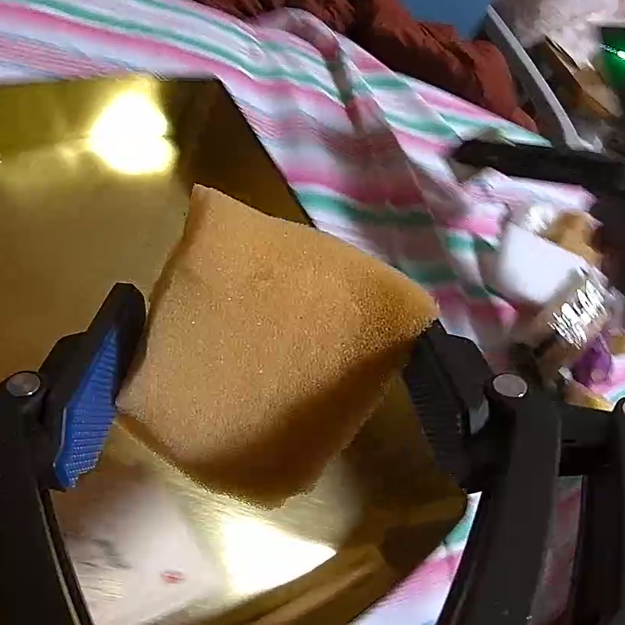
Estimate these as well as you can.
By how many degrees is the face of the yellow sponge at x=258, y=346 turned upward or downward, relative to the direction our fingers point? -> Upward by 42°
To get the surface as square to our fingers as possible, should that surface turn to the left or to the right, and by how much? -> Turn it to the right by 6°
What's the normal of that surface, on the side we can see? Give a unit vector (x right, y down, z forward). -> x=0.03, y=-0.15, z=-0.99
